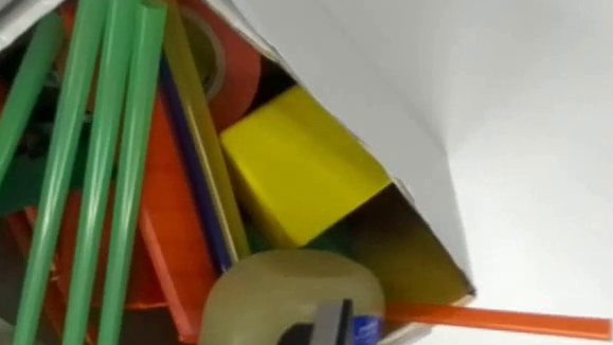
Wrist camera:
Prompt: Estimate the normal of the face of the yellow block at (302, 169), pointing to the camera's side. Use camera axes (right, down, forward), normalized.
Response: [0.16, -0.06, -0.99]

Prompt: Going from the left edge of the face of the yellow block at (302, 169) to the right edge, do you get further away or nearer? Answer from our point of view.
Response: Further away

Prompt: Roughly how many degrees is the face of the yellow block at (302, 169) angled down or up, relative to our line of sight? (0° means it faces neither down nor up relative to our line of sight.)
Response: Up by 3 deg

